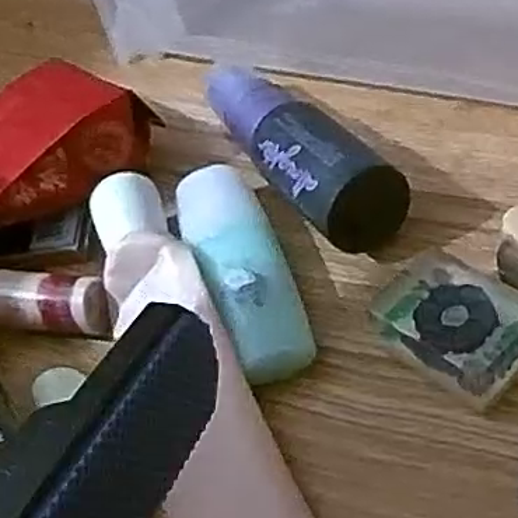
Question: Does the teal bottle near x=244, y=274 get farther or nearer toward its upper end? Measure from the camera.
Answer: farther

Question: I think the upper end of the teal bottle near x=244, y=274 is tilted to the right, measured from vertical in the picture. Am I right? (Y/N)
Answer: N

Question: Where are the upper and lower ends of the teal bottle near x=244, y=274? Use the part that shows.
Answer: x=202, y=167 and x=291, y=380

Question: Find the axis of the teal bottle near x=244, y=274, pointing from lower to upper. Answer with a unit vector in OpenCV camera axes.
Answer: [-0.29, -0.68, 0.67]

